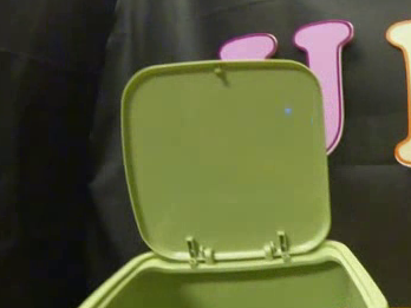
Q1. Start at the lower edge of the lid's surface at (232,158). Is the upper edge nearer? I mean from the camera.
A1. yes

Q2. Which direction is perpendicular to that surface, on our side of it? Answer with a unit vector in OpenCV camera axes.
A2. [-0.18, 0.14, -0.97]

